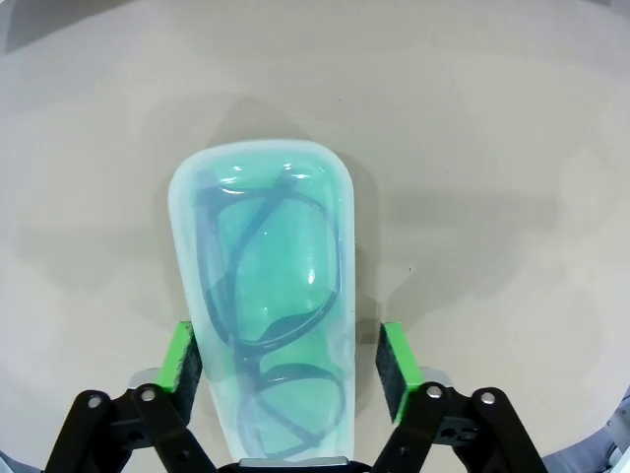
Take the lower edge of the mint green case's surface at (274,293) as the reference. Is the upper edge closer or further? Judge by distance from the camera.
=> Closer.
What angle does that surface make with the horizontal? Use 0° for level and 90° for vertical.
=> 7 degrees.
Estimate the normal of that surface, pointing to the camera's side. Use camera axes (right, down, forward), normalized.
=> (0.10, 0.22, -0.97)
